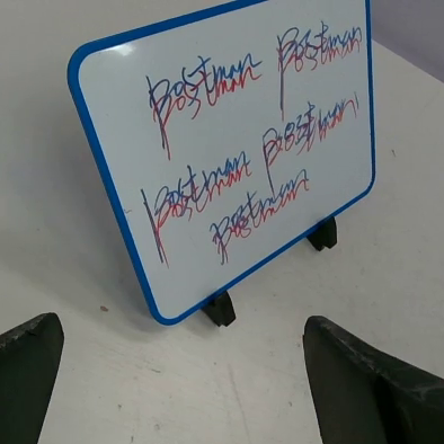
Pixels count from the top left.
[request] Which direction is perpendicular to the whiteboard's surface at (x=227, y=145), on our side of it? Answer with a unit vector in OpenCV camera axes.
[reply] x=0.64, y=0.20, z=-0.74
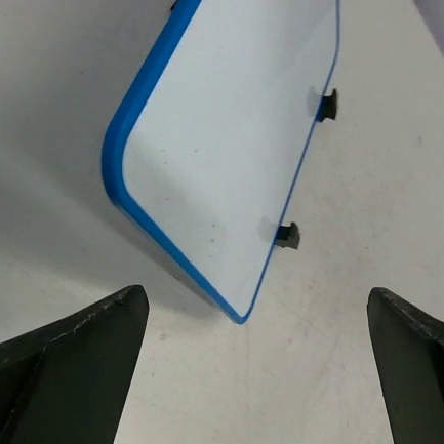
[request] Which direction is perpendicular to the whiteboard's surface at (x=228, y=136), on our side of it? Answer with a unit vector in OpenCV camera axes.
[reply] x=0.90, y=0.20, z=-0.38
